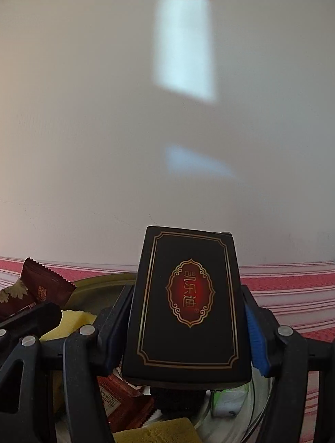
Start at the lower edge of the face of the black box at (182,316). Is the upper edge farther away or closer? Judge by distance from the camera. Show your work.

Normal (right, down, forward): [0.06, -0.74, -0.67]
Result: farther away

